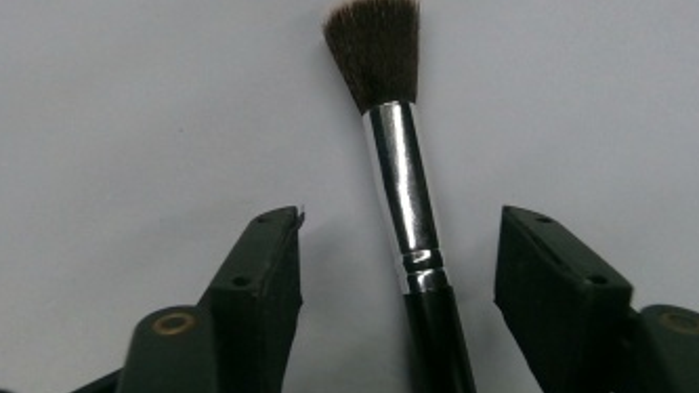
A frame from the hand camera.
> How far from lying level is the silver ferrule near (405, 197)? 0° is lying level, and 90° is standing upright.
1°
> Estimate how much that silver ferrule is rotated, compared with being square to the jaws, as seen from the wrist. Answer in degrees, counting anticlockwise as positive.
11
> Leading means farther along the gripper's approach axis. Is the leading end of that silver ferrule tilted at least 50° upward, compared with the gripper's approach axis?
yes
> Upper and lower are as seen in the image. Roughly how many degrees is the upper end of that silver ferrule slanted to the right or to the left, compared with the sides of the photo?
11° to the left
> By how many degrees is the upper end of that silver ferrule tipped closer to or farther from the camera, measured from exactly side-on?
12° farther from the camera
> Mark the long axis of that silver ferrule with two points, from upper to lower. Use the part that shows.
(386, 103) and (423, 291)
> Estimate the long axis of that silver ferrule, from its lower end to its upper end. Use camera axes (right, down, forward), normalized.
x=-0.17, y=-0.96, z=0.23
